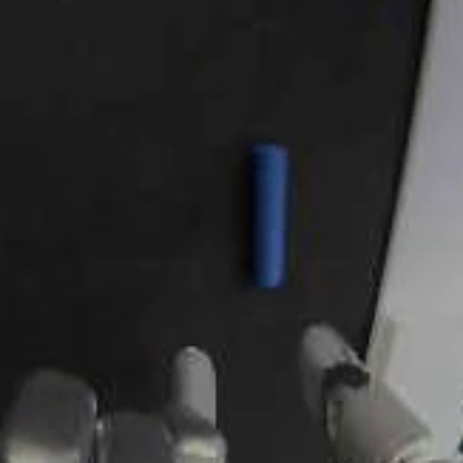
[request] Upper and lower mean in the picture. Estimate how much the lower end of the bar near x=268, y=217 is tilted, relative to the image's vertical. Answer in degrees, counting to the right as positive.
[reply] -1
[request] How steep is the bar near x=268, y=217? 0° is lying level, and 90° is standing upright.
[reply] 1 degree
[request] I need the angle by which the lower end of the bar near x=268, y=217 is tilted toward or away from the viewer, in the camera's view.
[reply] 18 degrees away
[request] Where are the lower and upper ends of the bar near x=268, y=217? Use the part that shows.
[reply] x=268, y=288 and x=269, y=145
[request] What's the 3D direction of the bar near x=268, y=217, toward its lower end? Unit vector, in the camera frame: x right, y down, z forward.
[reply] x=0.04, y=0.94, z=0.33
